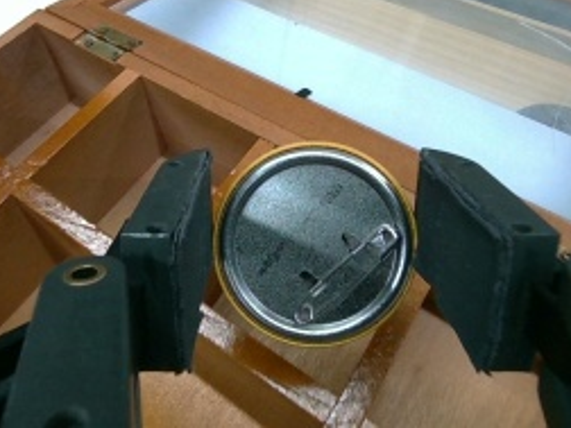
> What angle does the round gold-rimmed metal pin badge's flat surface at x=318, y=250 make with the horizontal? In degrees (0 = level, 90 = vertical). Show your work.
Normal (right, down, forward): [-0.06, -0.09, -0.99]
Up: [-0.06, -0.47, -0.88]
Result: 23 degrees
